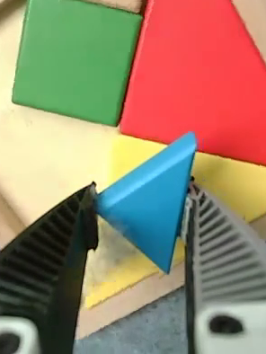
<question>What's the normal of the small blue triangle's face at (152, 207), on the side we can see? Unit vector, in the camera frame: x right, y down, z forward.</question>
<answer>(-0.09, 0.52, -0.85)</answer>
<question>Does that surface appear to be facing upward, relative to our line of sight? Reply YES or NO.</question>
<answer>NO</answer>
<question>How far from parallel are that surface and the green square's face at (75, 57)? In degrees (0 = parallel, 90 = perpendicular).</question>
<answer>10°</answer>
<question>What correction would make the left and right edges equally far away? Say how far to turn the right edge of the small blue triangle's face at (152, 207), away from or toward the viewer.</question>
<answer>turn it 4° away from the viewer</answer>
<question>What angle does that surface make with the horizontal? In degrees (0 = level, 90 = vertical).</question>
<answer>10°</answer>
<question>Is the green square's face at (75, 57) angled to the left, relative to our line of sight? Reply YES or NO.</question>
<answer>YES</answer>
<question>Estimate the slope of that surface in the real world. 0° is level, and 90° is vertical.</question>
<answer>1°</answer>
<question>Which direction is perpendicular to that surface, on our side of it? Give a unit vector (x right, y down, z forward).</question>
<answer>(-0.09, 0.36, -0.93)</answer>
